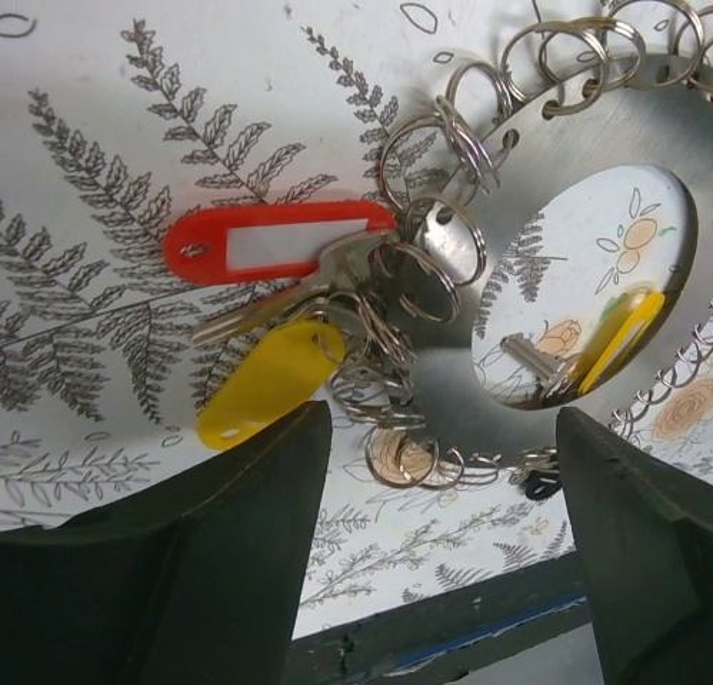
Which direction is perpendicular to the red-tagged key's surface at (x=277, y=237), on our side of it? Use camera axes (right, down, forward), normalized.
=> x=0.28, y=0.71, z=-0.65
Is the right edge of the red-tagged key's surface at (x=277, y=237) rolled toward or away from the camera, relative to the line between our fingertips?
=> away from the camera
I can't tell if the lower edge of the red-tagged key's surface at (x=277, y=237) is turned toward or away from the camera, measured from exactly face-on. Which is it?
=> away from the camera
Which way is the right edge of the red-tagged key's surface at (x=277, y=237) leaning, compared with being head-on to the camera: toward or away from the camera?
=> away from the camera
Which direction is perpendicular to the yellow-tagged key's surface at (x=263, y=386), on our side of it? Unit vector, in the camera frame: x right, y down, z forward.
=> x=0.22, y=0.62, z=-0.76
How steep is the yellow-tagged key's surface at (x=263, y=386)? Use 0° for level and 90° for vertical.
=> 6 deg
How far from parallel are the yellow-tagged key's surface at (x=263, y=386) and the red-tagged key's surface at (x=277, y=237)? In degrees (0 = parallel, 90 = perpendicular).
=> 9 deg
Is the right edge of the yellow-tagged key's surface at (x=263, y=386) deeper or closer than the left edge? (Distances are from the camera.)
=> deeper
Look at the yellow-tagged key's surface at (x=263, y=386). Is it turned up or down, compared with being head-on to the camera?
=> down
